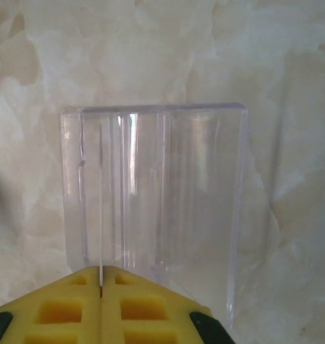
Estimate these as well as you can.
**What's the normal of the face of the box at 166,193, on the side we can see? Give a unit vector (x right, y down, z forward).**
(0.17, 0.20, -0.97)

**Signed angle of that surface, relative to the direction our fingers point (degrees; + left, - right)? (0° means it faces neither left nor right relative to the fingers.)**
3

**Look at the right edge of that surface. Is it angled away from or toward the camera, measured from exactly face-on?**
away from the camera

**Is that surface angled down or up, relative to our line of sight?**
down

